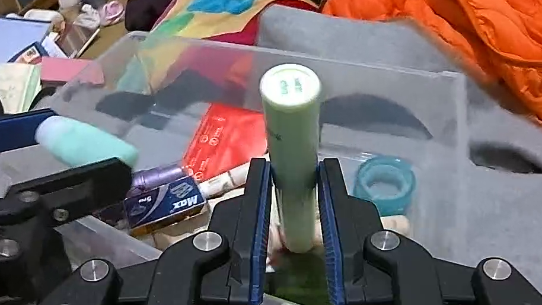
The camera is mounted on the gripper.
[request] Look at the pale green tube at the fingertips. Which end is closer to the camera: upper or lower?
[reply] upper
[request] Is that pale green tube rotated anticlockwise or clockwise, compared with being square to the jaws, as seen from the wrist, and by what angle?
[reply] anticlockwise by 3°
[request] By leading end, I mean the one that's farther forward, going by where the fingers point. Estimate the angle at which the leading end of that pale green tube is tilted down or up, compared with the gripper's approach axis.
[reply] down by 63°
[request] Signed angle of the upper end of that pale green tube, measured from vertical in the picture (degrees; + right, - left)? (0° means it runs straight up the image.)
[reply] -3
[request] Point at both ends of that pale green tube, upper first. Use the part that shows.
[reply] (290, 63) and (300, 252)
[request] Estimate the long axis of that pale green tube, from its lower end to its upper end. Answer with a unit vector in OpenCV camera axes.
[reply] [-0.08, -0.60, -0.79]
